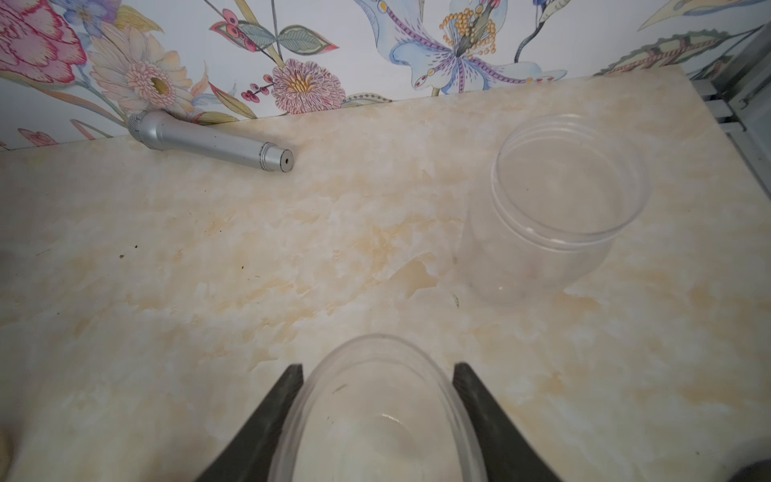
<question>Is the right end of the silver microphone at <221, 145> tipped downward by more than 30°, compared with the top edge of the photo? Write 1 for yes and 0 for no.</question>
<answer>0</answer>
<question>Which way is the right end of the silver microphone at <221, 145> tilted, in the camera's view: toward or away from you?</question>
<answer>toward me</answer>
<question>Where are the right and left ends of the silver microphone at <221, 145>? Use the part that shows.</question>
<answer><293, 163> and <127, 122></answer>
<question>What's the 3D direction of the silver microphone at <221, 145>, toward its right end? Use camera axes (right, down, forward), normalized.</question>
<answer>x=0.94, y=0.26, z=-0.21</answer>
